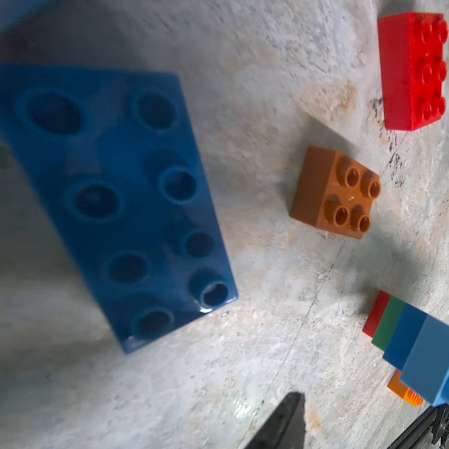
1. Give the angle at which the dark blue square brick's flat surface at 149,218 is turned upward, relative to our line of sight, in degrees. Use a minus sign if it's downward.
-14
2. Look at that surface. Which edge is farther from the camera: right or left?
right
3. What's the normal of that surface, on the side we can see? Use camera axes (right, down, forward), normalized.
(0.37, 0.25, -0.89)
